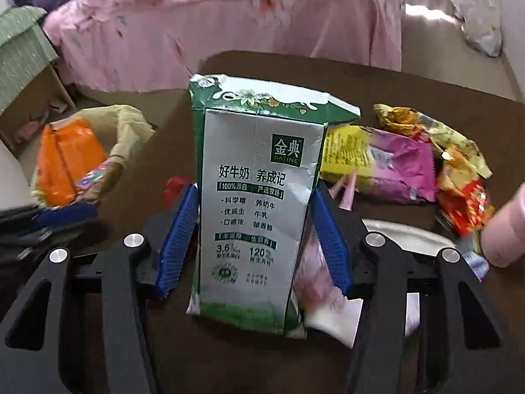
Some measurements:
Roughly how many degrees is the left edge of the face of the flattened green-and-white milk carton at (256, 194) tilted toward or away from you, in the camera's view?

away by 4°

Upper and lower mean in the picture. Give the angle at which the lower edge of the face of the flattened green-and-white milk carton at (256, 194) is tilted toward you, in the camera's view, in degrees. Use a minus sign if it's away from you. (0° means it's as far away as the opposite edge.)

-20

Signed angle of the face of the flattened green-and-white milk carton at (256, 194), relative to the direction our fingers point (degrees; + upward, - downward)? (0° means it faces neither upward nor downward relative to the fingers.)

10

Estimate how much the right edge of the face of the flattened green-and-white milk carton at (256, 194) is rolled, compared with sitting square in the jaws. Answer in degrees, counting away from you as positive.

-4

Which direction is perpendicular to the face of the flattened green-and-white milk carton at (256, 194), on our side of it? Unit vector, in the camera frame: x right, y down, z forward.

x=-0.04, y=0.35, z=-0.93

